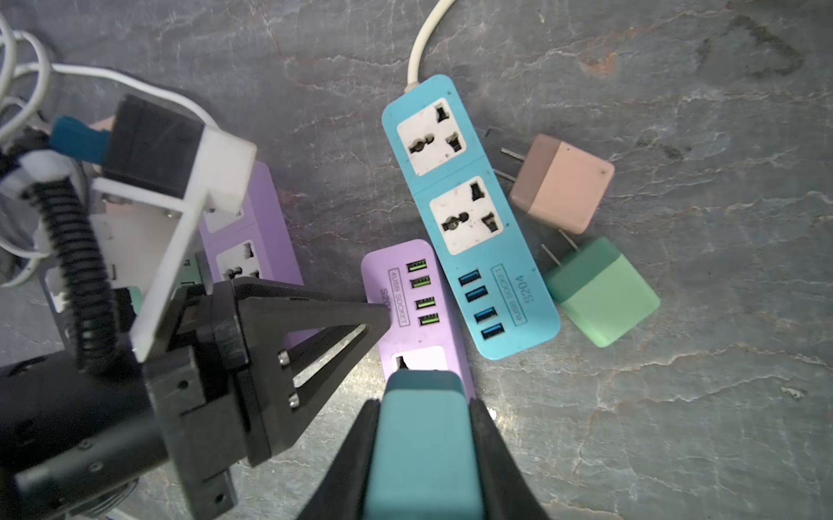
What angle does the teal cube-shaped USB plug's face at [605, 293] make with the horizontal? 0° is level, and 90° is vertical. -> 2°
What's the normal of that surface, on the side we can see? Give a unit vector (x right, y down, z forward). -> x=-0.23, y=0.05, z=-0.97
